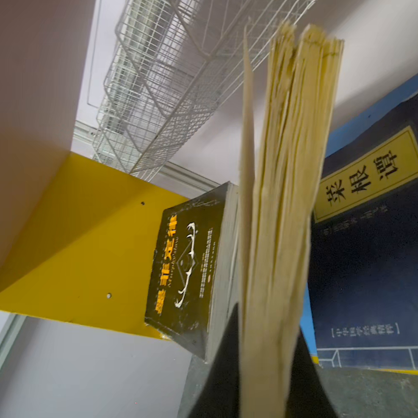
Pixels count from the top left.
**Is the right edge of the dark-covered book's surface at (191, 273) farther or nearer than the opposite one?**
nearer

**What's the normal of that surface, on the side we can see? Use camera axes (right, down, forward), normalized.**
x=-0.90, y=-0.20, z=-0.38

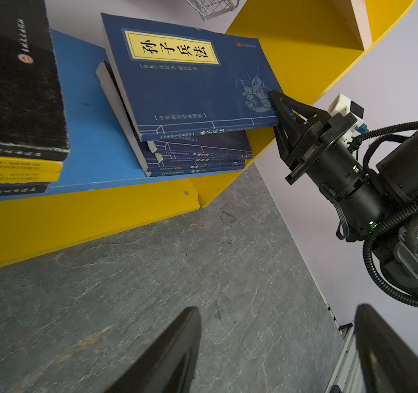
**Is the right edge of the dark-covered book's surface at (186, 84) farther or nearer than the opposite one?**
farther

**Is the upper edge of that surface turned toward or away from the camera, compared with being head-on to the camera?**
away

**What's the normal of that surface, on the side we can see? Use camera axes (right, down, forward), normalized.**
x=0.22, y=-0.31, z=-0.92

